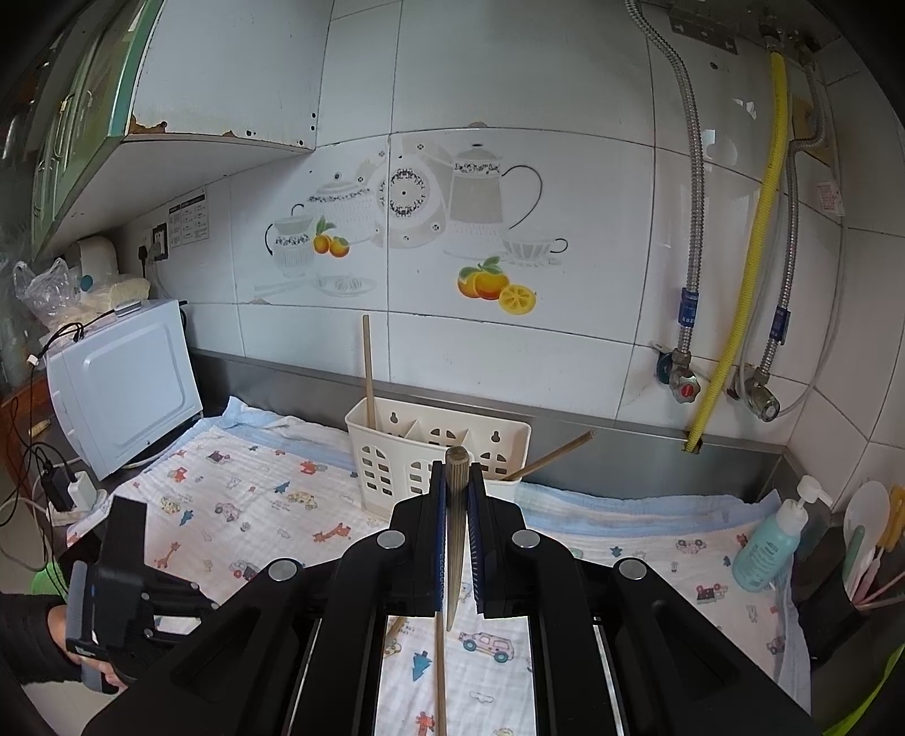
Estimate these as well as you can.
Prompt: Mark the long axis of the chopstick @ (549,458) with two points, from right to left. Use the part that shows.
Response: (594,432) and (503,482)

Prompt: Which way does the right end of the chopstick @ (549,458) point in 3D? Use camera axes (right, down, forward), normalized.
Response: (0.42, -0.53, -0.74)

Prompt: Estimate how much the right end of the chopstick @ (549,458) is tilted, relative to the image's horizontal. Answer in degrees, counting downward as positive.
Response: -29

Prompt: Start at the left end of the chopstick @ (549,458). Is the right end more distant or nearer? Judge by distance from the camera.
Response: Nearer

